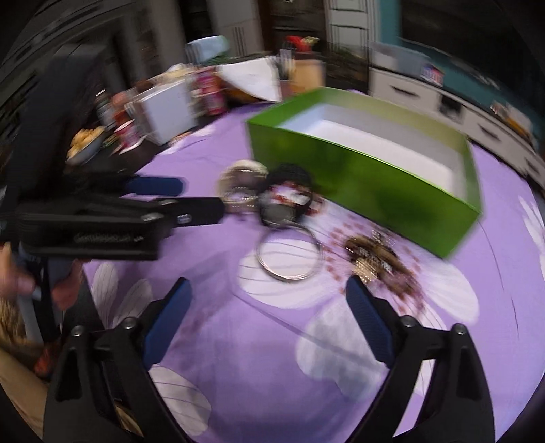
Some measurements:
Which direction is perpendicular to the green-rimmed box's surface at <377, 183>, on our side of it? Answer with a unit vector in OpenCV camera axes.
(-0.64, 0.64, -0.43)
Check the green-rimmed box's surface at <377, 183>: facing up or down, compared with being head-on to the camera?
down
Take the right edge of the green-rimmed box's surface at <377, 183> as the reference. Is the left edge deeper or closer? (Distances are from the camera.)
deeper
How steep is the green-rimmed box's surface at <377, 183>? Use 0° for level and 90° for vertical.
90 deg
